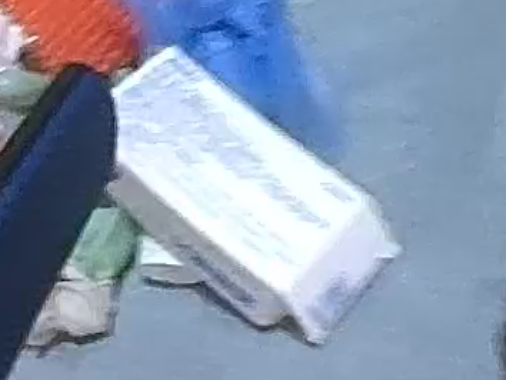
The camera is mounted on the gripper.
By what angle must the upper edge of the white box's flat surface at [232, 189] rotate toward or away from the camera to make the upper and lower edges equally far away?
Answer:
Turn it toward the camera by 25°.
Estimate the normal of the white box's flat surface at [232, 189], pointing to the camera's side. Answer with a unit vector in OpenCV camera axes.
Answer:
[0.12, -0.43, -0.90]
